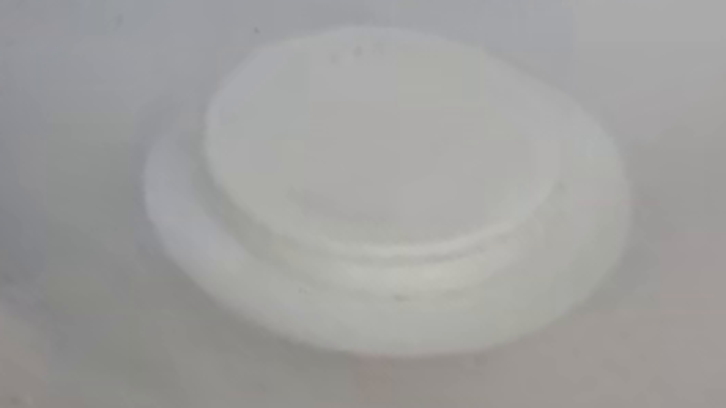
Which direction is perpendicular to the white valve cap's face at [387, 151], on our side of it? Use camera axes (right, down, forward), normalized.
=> x=-0.09, y=-0.63, z=-0.77
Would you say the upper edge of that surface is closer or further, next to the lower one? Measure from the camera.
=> Further
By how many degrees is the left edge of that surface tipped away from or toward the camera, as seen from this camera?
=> Away from the camera by 6°
